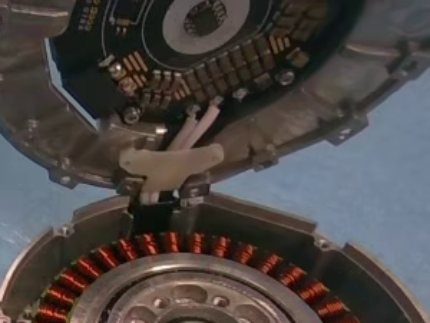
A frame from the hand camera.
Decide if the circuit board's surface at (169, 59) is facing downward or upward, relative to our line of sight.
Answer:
Down.
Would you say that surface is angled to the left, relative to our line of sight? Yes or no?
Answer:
No.
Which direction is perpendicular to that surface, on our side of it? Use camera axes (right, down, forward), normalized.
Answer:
[0.22, 0.72, -0.66]
